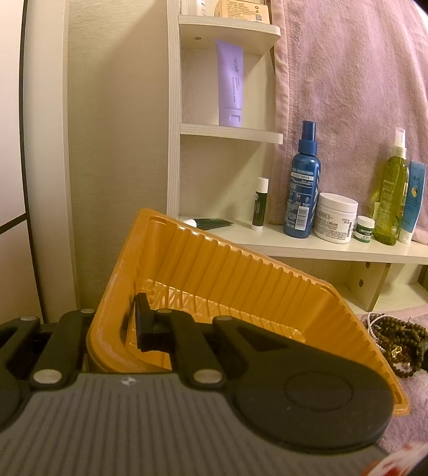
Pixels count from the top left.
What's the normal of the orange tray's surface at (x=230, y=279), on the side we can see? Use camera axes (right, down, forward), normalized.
[0.21, 0.22, -0.95]
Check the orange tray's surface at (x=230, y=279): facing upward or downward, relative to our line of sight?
Downward.
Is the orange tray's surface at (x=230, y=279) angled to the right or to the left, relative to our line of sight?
To the right.
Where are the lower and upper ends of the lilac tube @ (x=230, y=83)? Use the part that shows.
(x=229, y=126) and (x=229, y=40)
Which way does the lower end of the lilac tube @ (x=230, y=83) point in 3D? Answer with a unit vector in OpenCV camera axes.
[-0.13, 0.94, 0.32]
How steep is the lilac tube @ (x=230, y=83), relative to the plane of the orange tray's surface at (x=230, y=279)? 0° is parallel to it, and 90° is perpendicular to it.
7 degrees.
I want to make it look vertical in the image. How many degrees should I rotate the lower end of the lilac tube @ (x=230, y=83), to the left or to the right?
0 degrees.
